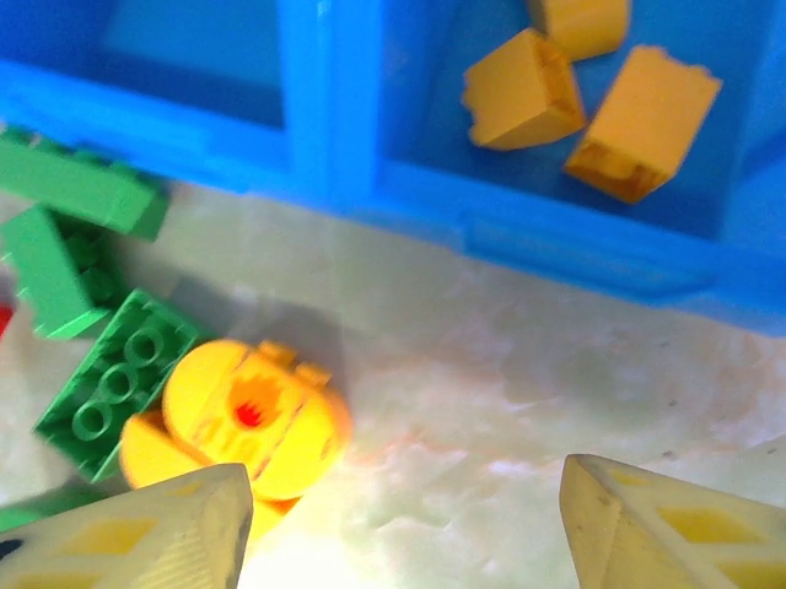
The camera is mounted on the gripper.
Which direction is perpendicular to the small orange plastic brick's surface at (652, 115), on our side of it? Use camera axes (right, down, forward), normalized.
(-0.07, -0.11, -0.99)
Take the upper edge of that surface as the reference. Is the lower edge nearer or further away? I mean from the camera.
Nearer
